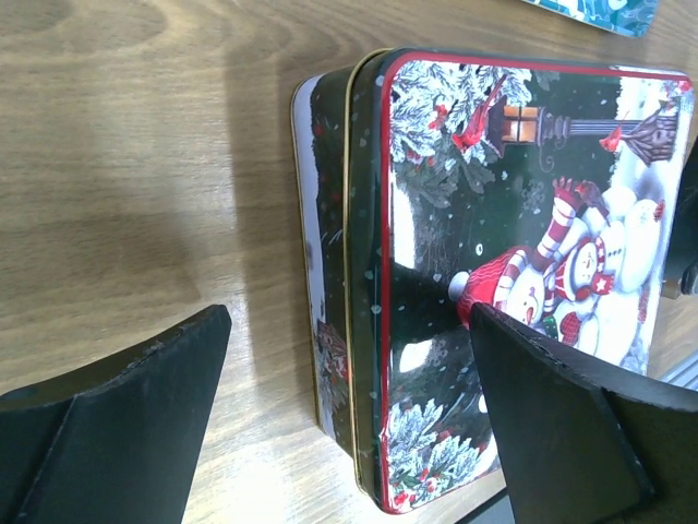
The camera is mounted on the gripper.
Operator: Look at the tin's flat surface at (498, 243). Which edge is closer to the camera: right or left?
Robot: Left
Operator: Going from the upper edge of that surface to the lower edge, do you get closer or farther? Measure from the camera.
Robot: Farther
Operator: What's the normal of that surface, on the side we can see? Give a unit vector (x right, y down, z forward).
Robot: x=0.42, y=0.26, z=-0.87
